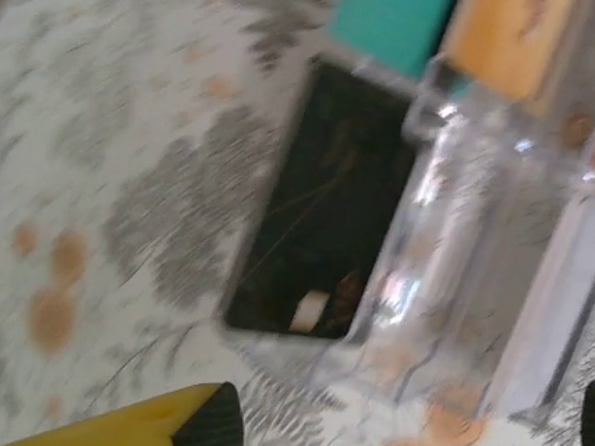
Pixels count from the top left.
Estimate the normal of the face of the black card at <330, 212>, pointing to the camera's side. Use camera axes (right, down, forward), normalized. x=0.33, y=0.29, z=-0.90
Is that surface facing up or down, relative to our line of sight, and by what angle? 17 deg down
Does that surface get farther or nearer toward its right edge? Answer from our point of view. farther
